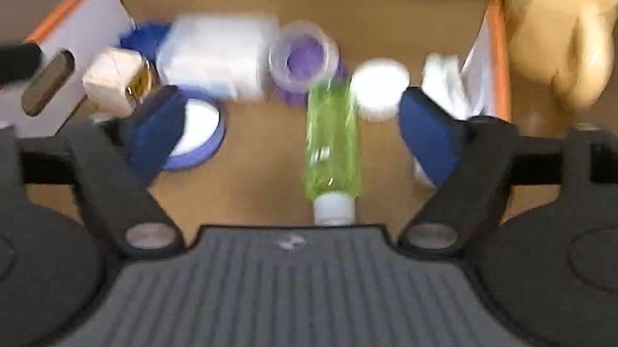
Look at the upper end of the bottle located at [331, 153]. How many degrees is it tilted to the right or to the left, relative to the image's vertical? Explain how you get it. Ends: upper [333, 81]; lower [328, 225]
Result: 2° right.
